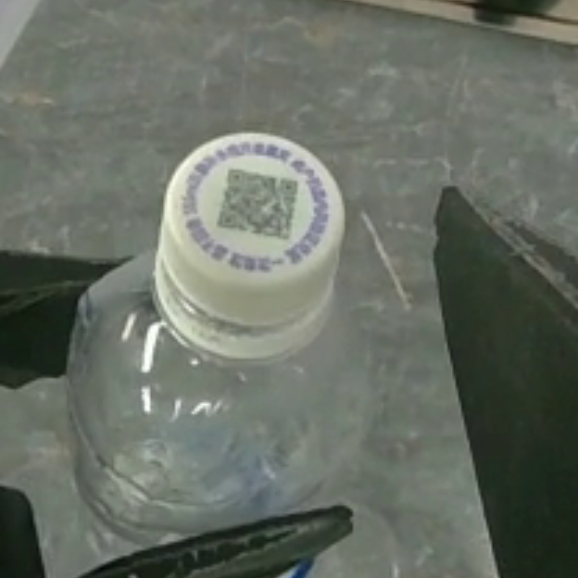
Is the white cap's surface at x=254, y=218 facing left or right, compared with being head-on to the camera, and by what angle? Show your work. Normal (right, down, forward): (0.04, -0.44, -0.90)
Result: 1° right
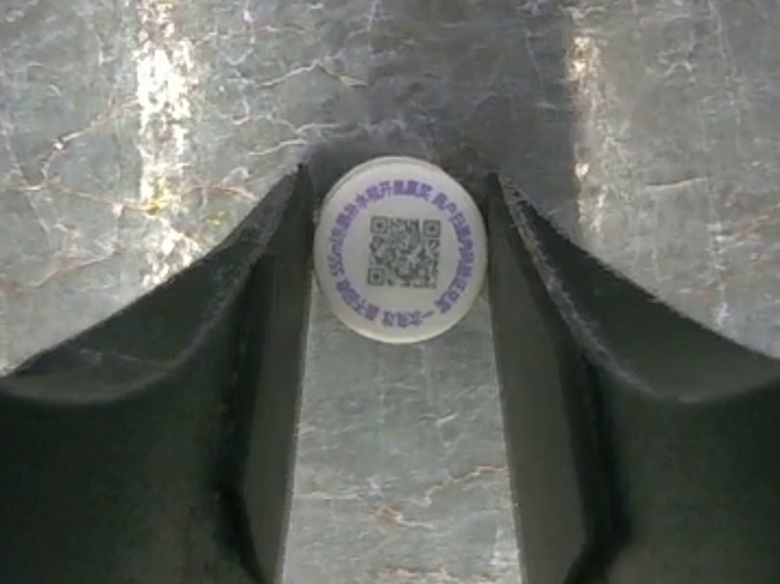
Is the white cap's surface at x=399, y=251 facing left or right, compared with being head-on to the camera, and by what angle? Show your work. Normal (right, down, forward): (0.00, 0.26, -0.97)
Result: 0°
